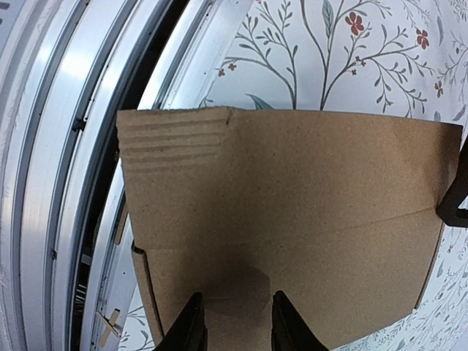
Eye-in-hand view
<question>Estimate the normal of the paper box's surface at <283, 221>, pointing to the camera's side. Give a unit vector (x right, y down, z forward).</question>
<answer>(0.17, 0.19, -0.97)</answer>
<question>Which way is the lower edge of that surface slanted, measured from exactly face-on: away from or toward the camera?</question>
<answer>away</answer>
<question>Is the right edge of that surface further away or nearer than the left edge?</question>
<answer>further away</answer>
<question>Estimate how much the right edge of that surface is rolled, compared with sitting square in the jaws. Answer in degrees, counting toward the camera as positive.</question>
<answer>-10</answer>
